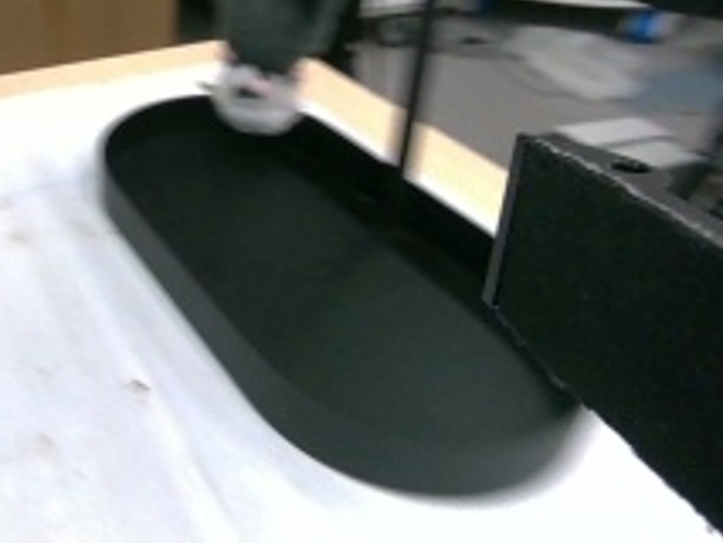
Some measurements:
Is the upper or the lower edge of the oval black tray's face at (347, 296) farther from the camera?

upper

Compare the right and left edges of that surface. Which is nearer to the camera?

left

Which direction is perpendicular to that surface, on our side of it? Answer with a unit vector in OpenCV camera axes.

(0.18, -0.78, -0.60)

